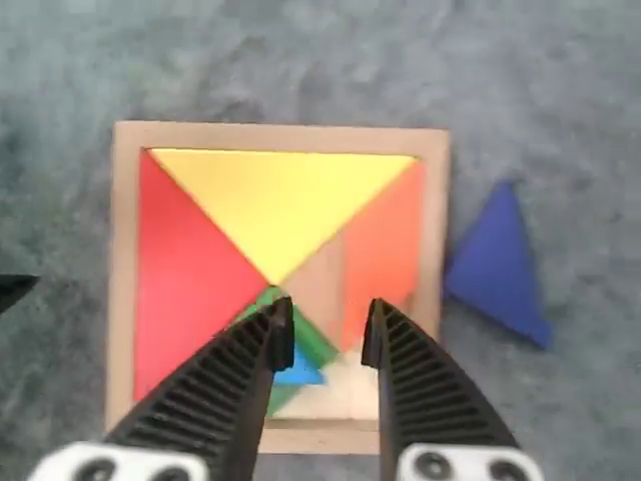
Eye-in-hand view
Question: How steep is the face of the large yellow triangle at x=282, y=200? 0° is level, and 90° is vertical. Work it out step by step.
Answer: Normal (right, down, forward): x=-0.02, y=0.03, z=-1.00
Up: x=-0.01, y=0.03, z=-1.00
Result: 1°

